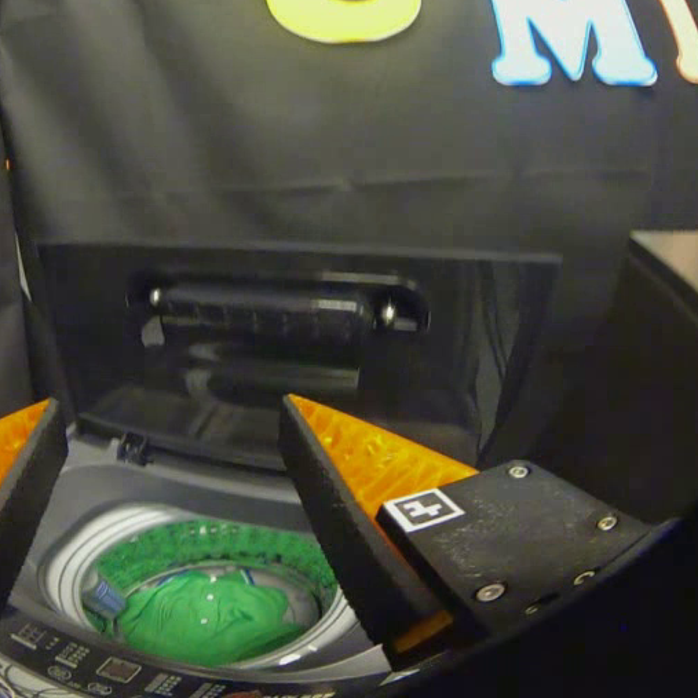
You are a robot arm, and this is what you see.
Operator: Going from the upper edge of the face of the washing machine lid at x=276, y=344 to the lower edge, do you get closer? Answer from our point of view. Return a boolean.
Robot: false
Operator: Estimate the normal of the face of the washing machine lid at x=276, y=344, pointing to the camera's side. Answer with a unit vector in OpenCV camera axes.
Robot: x=-0.05, y=0.55, z=-0.83
